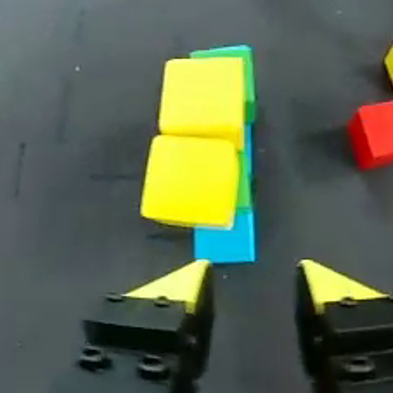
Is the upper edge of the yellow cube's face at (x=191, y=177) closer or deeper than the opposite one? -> deeper
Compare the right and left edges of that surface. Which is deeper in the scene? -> the left edge
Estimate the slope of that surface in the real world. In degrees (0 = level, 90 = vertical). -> 1°
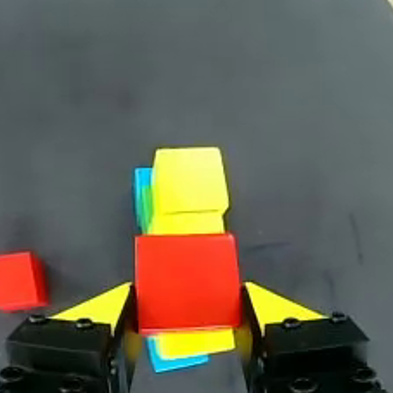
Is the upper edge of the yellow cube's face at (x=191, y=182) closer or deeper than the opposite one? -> deeper
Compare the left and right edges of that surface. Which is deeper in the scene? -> the right edge
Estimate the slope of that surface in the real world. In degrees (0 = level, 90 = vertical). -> 1°
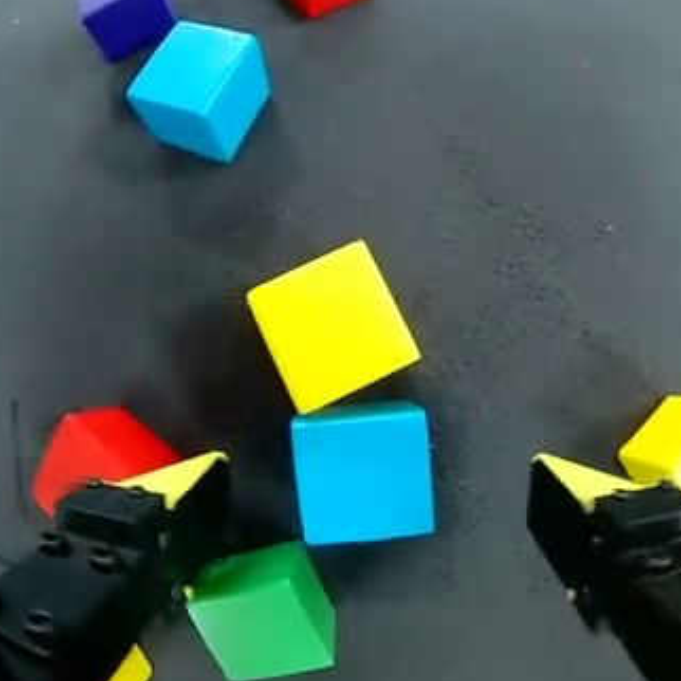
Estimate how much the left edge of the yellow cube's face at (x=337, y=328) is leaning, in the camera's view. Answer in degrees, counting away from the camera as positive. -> 1
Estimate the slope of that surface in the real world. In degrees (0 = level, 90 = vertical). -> 1°
